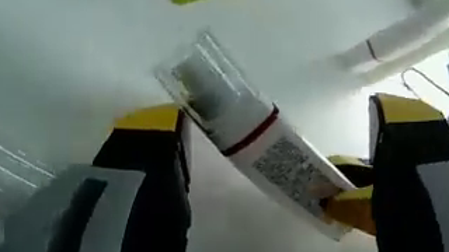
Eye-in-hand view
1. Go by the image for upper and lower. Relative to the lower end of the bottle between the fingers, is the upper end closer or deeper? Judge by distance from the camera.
Closer.
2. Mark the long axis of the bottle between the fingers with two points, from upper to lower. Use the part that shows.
(180, 50) and (354, 225)
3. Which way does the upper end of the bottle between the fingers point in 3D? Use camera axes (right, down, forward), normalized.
x=-0.63, y=-0.73, z=-0.26
